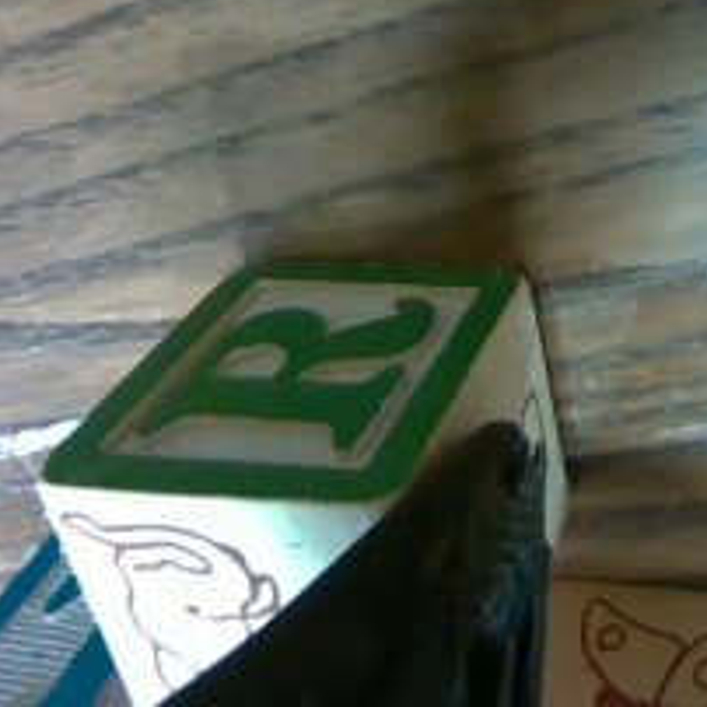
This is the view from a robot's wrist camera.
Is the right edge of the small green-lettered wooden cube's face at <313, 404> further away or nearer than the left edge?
Nearer.
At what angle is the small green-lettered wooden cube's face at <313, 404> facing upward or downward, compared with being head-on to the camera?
Up by 50 degrees.
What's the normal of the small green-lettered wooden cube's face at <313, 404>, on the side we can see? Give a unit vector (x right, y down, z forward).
x=-0.24, y=-0.76, z=-0.61
